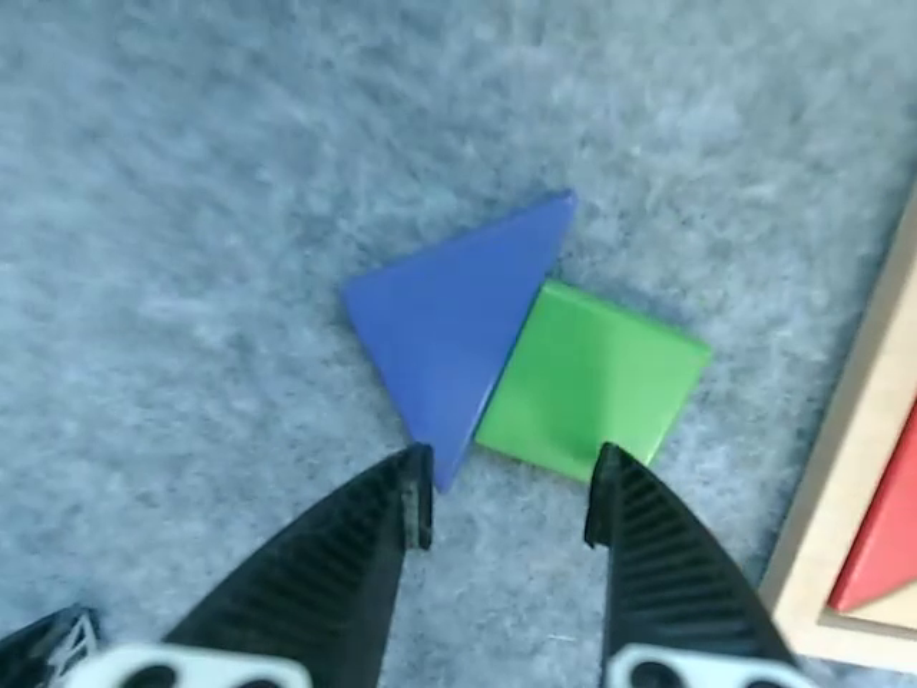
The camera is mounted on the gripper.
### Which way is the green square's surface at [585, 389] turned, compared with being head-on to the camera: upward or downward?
down

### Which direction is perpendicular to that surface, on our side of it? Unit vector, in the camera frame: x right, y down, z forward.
[-0.06, 0.32, -0.95]

